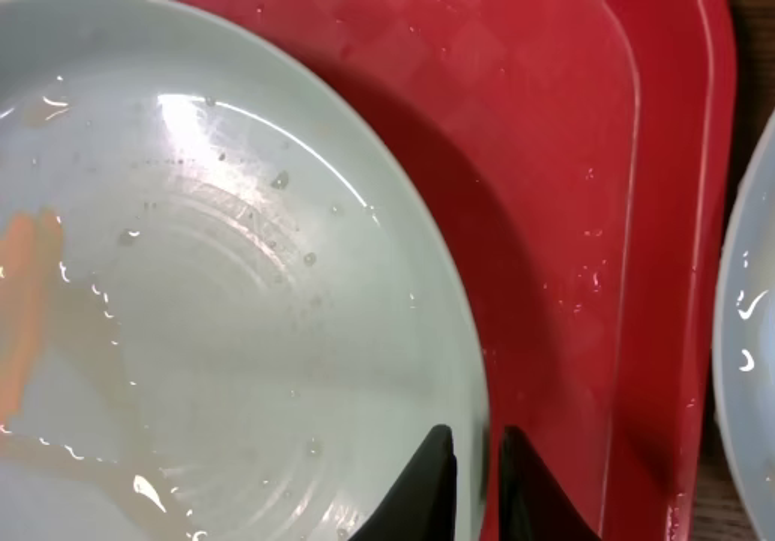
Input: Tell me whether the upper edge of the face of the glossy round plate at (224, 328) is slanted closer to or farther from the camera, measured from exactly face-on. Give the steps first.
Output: Normal (right, down, forward): (-0.33, 0.10, -0.94)
Result: Closer
